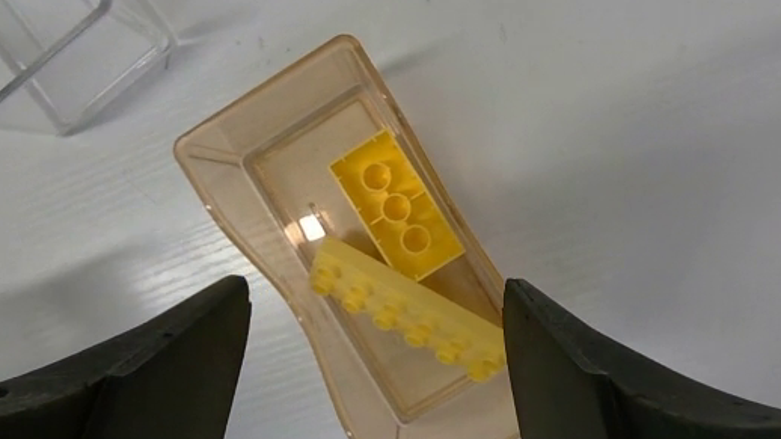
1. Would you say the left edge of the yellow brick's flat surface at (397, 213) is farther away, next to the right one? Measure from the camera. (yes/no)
Yes.
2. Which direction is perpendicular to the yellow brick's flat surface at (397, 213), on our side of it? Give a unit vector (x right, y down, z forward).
x=-0.17, y=0.01, z=-0.99
